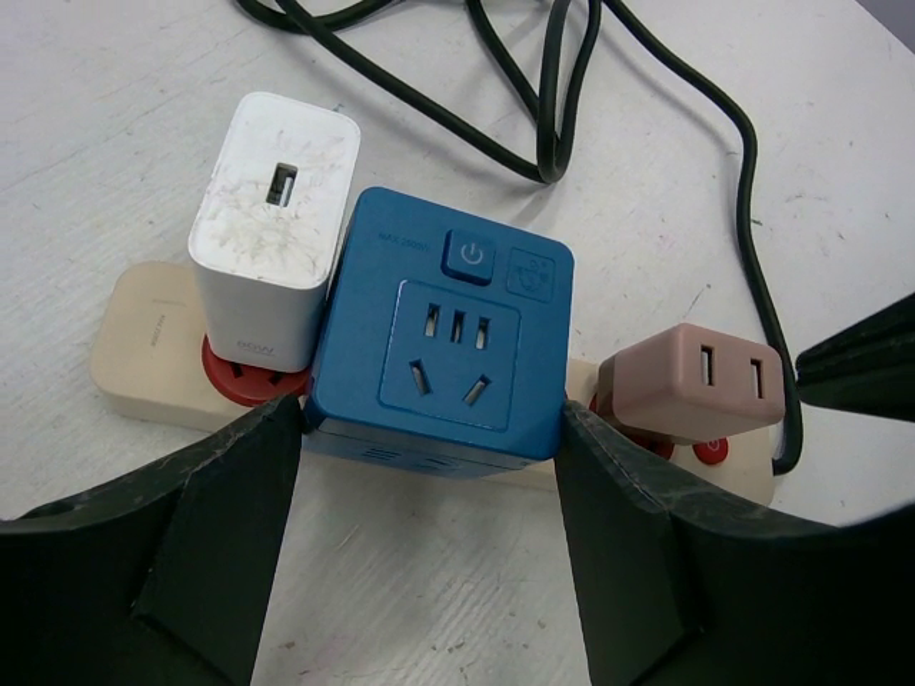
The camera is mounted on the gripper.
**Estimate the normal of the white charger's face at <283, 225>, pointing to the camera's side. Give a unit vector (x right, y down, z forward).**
x=0.30, y=-0.34, z=-0.89

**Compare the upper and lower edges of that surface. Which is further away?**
The upper edge.

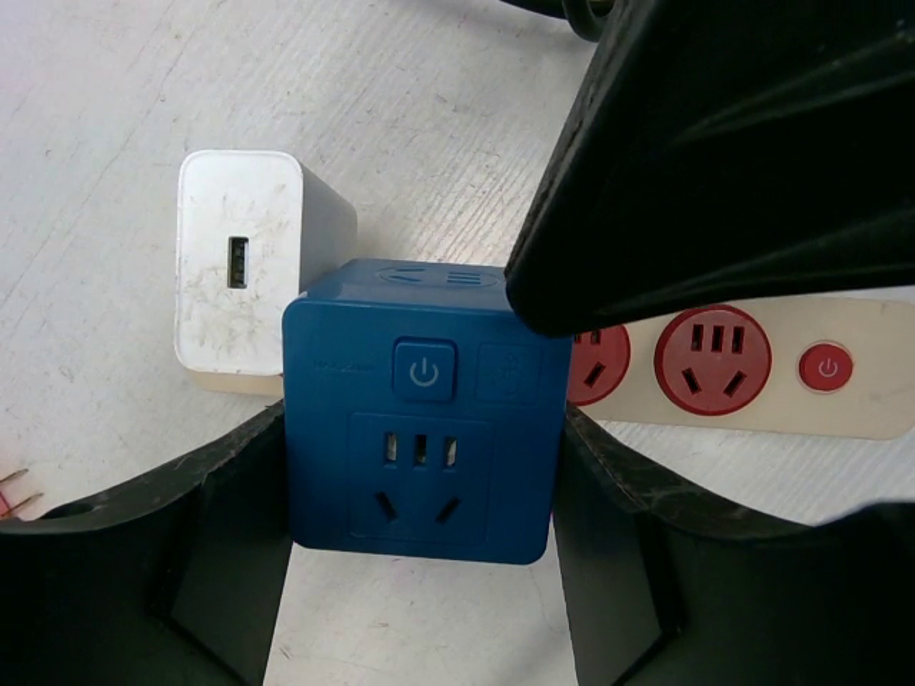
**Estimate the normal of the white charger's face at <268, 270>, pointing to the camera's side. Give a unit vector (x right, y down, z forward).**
x=-0.07, y=0.03, z=-1.00

